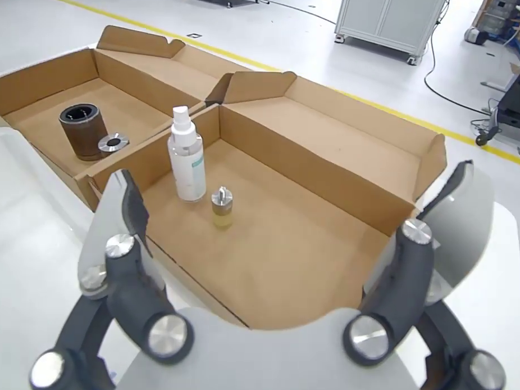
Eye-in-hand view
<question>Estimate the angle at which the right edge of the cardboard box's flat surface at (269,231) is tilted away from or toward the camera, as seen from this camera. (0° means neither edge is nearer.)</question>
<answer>away from the camera by 5 deg</answer>
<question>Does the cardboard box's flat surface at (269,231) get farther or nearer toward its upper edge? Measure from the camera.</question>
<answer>farther</answer>
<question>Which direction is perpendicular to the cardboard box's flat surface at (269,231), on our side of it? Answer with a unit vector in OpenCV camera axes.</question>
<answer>(0.06, -0.61, -0.79)</answer>
